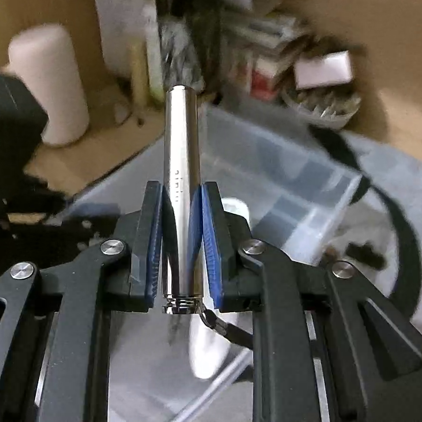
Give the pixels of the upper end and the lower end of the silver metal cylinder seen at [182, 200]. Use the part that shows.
[180, 85] and [183, 313]
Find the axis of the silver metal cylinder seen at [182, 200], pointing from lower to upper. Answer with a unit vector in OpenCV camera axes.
[-0.05, -0.96, 0.27]
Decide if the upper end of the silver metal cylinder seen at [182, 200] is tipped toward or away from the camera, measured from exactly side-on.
Away from the camera
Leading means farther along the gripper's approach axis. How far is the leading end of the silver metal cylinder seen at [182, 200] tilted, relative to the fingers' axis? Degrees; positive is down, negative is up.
-42
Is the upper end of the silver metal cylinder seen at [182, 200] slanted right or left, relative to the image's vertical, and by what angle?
1° left
